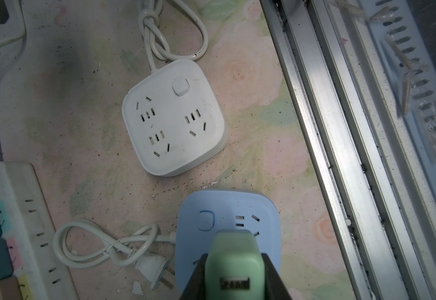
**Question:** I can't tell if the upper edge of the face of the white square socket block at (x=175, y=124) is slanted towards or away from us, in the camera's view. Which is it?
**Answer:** Away.

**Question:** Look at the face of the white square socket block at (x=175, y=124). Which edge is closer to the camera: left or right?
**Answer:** Right.

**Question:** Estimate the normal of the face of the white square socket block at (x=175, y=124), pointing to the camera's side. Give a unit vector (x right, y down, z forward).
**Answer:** [-0.24, -0.13, -0.96]

